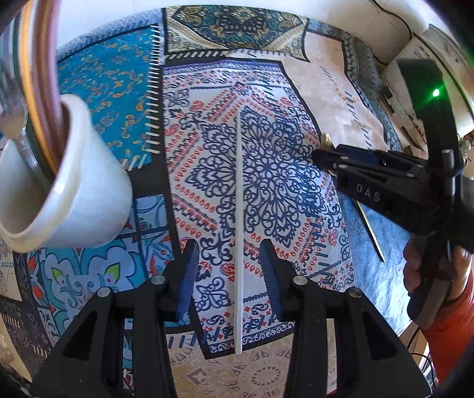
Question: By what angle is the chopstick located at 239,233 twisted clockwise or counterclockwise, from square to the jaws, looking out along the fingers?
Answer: clockwise by 1°

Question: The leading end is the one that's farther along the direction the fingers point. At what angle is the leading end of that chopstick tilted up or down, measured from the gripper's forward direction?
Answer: up by 59°

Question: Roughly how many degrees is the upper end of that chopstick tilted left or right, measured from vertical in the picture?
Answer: 0°

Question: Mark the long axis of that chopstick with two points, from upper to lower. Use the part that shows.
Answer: 238,110 and 237,354

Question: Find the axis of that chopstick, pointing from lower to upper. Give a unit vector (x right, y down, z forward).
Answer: [0.00, -0.97, 0.26]

